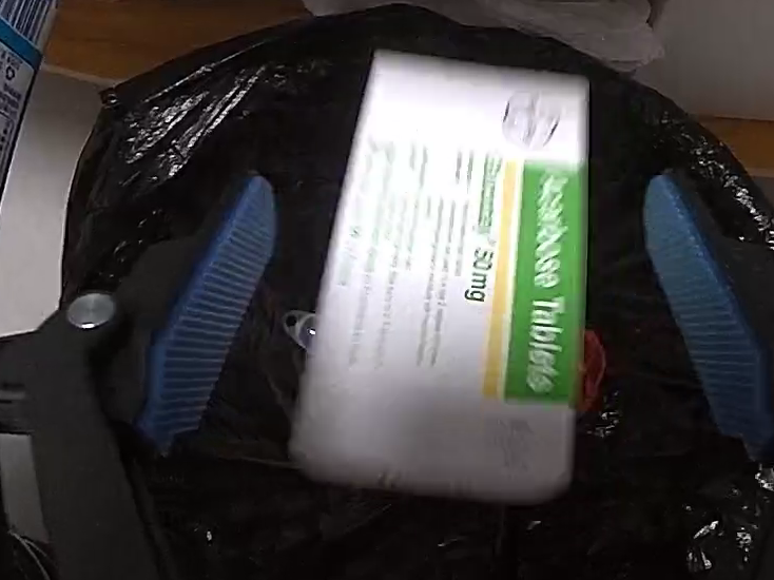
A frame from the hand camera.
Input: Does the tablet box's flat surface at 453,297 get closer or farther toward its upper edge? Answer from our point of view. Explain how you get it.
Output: Normal (right, down, forward): (-0.11, -0.17, -0.98)
Result: farther
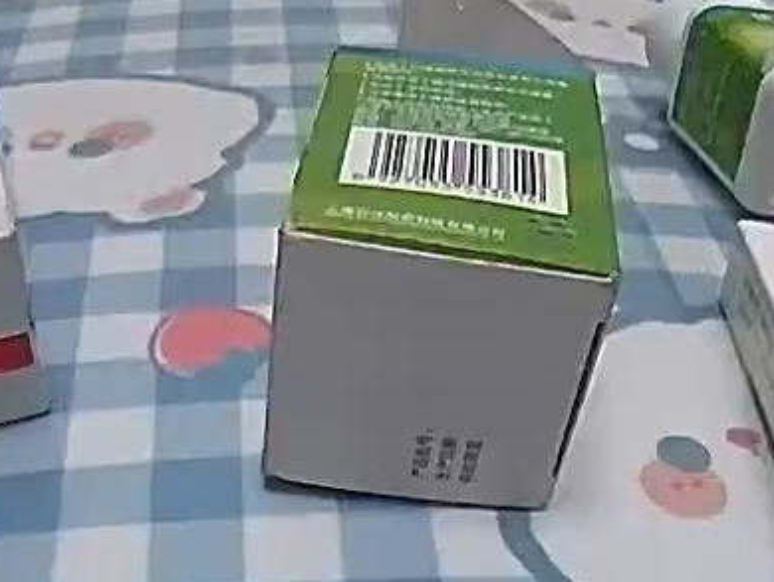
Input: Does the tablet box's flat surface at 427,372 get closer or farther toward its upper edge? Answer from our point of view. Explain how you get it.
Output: Normal (right, down, forward): (-0.06, 0.55, -0.84)
Result: closer
